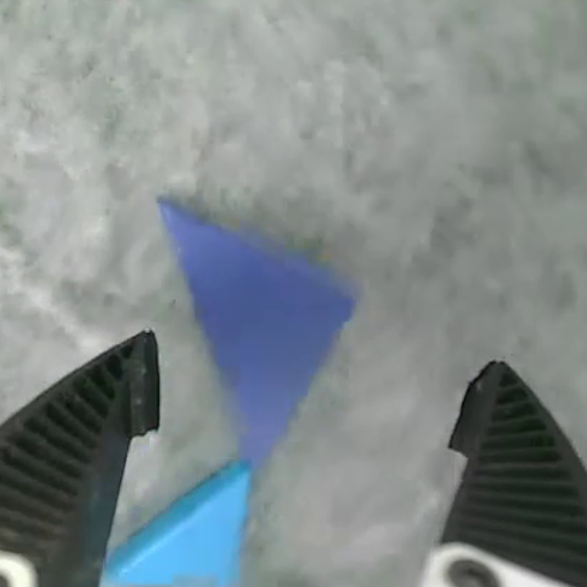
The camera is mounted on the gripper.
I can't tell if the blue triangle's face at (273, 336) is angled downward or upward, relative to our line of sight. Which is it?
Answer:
down
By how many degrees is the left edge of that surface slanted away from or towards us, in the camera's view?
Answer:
towards by 9°
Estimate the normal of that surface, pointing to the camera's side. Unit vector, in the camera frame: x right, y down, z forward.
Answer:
x=0.17, y=0.35, z=-0.92
